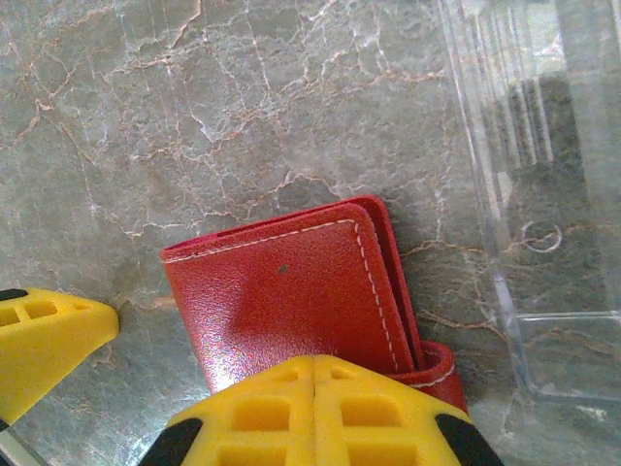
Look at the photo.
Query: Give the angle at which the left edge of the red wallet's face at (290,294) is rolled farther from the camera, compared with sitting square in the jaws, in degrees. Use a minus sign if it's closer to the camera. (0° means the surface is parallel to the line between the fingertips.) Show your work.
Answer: Normal (right, down, forward): [-0.44, 0.22, -0.87]
Line between the fingertips: [1.00, 0.00, -0.01]
Result: 26
